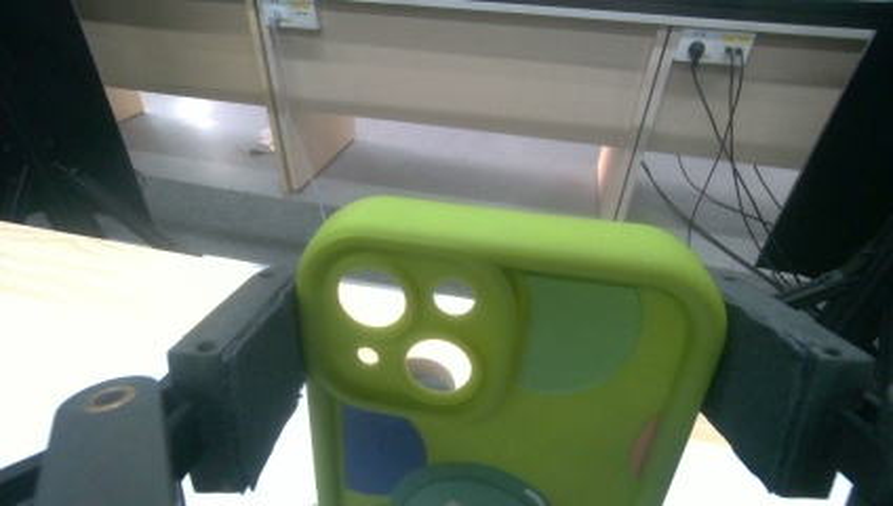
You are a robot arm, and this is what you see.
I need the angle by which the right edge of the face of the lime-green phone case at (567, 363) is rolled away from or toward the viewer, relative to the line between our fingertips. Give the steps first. Normal (right, down, forward): [-0.11, 0.32, -0.94]
Line between the fingertips: [1.00, 0.01, 0.01]
Result: Toward by 7 degrees
